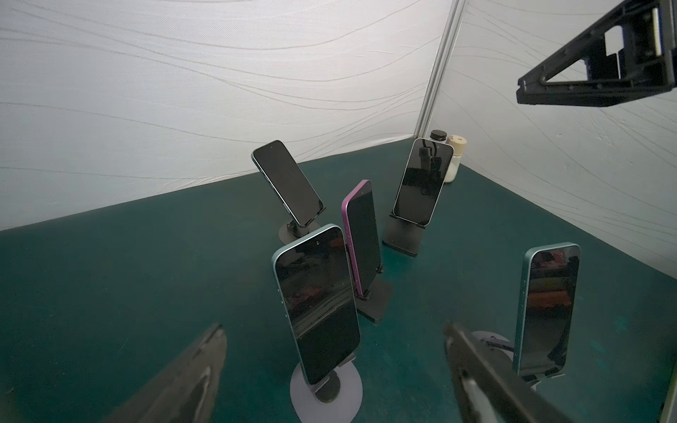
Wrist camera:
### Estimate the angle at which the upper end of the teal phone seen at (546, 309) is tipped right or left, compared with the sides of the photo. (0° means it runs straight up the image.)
6 degrees right

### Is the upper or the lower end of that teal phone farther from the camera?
lower

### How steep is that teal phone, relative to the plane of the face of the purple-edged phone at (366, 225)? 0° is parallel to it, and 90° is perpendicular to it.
6 degrees

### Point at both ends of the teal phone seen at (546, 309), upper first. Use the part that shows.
(554, 239) and (538, 386)

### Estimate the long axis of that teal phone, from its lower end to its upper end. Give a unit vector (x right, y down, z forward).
[-0.07, -0.97, -0.23]

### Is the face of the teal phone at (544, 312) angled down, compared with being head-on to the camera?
yes

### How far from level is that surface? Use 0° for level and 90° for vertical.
62 degrees

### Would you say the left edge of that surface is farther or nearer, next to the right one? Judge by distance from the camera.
nearer

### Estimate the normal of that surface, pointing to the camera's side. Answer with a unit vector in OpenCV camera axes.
[0.23, 0.21, -0.95]

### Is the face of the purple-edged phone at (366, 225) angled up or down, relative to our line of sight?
down

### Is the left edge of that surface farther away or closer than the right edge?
closer

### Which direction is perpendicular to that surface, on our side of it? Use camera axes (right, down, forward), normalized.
[0.84, 0.17, -0.52]

